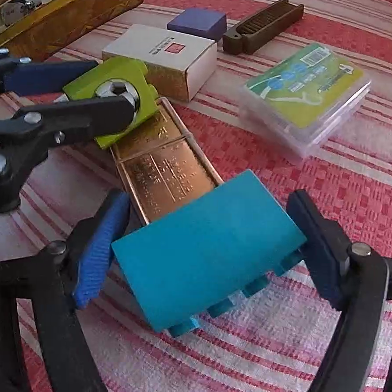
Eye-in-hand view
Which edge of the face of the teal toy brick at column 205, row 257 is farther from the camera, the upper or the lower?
Upper
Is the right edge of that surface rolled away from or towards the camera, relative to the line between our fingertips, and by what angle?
4° towards
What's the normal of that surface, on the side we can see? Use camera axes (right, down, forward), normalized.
x=-0.10, y=-0.40, z=-0.91
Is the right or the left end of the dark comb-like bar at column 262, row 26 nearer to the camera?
Left
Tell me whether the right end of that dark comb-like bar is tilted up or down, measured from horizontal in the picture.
Up
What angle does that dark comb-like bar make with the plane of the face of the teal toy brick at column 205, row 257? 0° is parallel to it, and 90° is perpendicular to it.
0°
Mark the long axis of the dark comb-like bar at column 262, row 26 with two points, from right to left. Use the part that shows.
column 301, row 2 and column 224, row 51
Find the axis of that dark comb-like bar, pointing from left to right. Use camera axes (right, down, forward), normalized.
x=0.71, y=-0.67, z=0.22
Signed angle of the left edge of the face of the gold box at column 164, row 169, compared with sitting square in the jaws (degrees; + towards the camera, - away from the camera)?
-5
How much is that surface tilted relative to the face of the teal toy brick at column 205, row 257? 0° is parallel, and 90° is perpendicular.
1°
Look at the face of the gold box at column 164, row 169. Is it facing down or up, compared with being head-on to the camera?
Up
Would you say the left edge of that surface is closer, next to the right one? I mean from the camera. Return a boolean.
False
